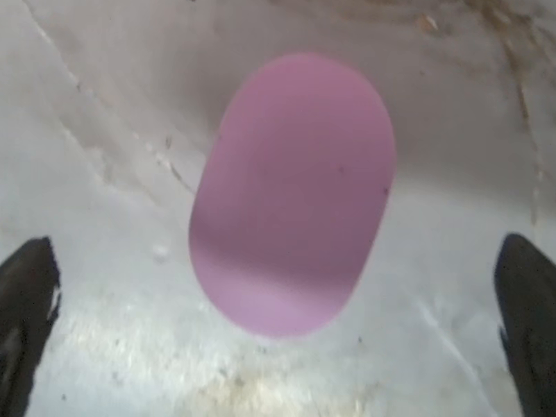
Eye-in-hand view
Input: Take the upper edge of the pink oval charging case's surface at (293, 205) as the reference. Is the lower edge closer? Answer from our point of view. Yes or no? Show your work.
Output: Normal (right, down, forward): x=-0.16, y=0.38, z=-0.91
Result: No
